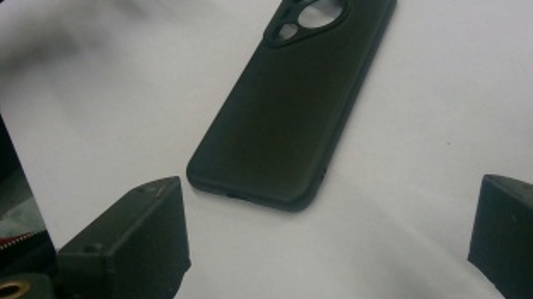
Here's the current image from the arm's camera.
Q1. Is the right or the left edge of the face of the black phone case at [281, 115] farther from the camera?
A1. The left edge

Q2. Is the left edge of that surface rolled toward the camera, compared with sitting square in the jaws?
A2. No

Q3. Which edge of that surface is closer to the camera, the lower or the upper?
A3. The lower edge

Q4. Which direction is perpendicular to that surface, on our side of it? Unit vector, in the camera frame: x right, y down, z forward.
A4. (-0.38, -0.57, -0.73)

